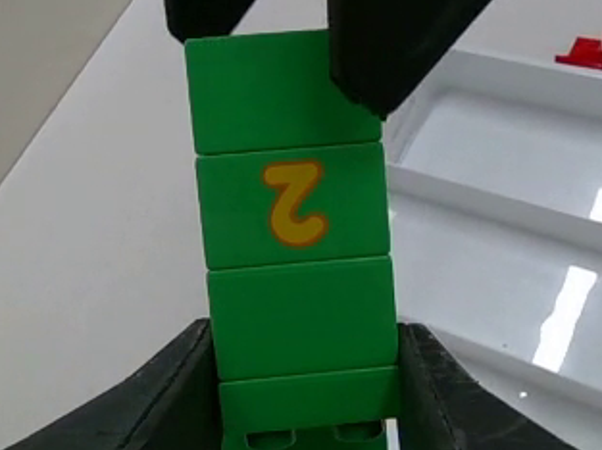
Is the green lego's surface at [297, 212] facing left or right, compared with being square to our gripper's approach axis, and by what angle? right by 4°
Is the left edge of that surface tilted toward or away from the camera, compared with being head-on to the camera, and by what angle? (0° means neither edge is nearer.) away by 1°
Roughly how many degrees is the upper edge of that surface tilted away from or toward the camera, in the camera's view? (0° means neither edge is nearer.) toward by 2°
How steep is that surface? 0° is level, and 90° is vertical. 42°
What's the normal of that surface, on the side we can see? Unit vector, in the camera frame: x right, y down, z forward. [-0.01, 0.06, -1.00]
